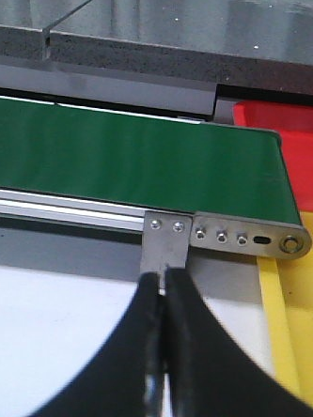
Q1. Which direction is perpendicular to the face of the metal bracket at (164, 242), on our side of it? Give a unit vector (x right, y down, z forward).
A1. [-0.09, 0.54, -0.84]

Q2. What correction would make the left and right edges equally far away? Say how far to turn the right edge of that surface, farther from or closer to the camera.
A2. turn it 6 degrees farther from the camera

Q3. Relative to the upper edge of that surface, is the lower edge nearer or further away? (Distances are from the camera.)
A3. further away

